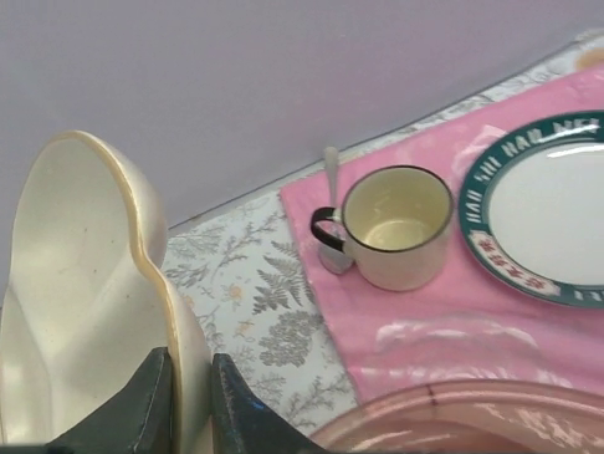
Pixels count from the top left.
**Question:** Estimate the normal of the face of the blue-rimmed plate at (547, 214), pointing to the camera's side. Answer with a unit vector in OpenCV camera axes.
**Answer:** x=-0.20, y=-0.51, z=-0.84

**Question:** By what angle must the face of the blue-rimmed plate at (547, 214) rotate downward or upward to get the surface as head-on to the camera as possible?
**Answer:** turn it 32° down

